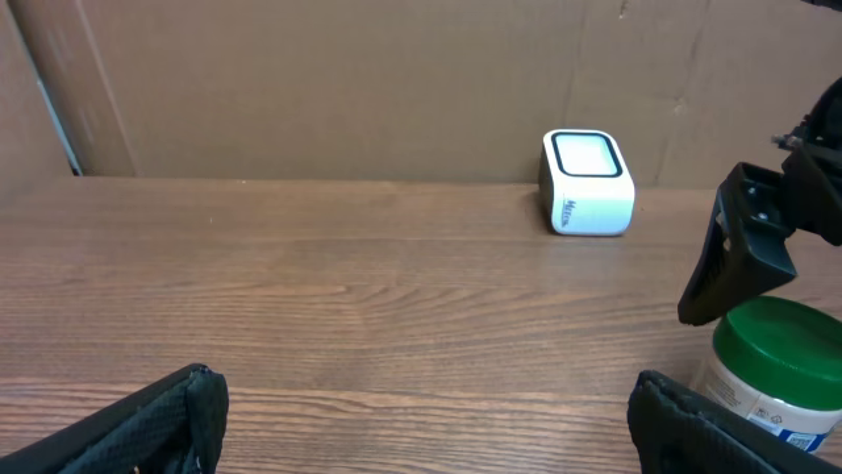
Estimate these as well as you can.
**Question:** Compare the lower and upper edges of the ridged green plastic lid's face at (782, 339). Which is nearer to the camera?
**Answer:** Lower.

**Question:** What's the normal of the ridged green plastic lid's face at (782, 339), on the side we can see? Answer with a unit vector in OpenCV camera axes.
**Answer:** (0.02, -0.88, -0.48)

